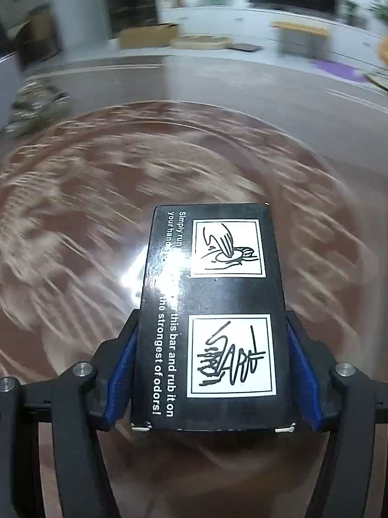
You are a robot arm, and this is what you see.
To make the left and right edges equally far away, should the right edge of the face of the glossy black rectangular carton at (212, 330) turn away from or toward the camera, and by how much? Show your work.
Normal (right, down, forward): [-0.09, -0.60, -0.79]
Result: turn it 2° away from the camera
